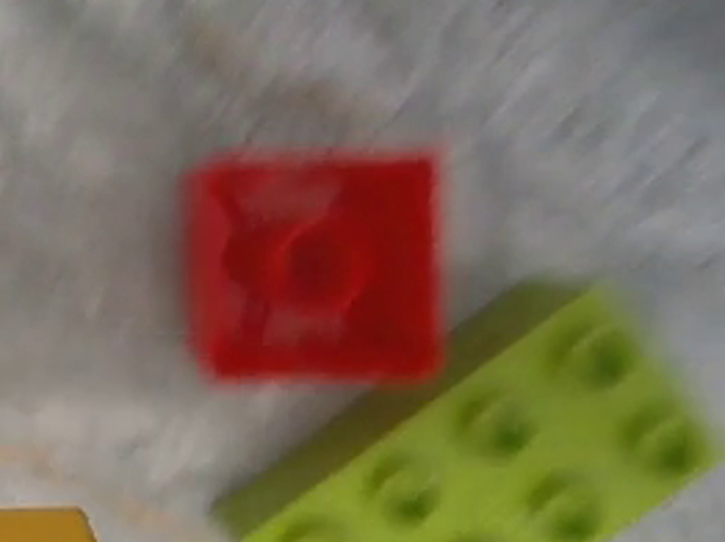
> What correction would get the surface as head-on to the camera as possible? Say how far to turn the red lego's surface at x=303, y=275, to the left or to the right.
turn it to the left by 6 degrees
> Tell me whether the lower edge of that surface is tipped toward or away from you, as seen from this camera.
away from me
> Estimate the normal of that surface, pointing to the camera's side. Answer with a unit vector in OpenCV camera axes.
[0.15, 0.18, -0.97]
